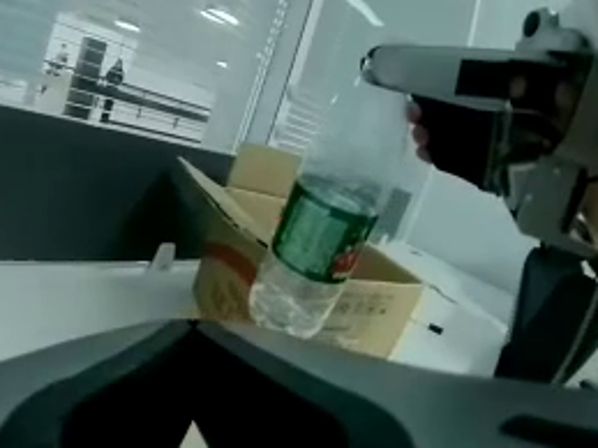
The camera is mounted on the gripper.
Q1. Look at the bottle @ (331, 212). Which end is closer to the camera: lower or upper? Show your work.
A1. Ends: upper (382, 89); lower (272, 332)
Axis, lower to upper (right, down, forward): x=0.38, y=-0.86, z=-0.34
Result: upper

